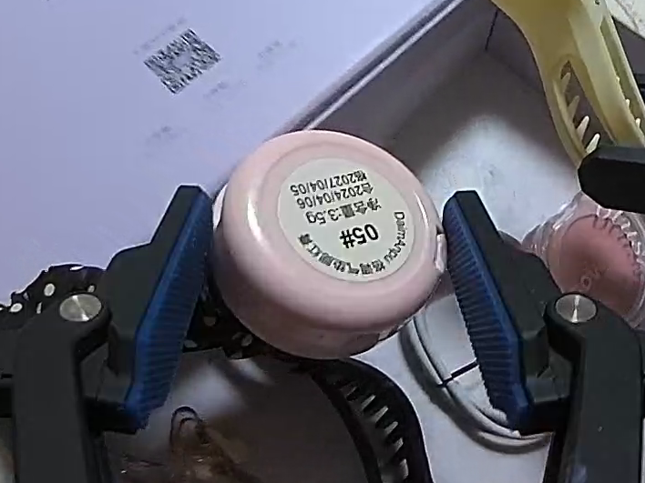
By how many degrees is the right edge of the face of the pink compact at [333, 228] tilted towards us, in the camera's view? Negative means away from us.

-21

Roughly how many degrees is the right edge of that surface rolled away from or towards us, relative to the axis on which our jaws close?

Away by 16°

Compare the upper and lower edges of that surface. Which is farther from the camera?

Upper

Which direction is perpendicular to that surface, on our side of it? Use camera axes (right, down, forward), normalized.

x=0.30, y=-0.46, z=-0.84

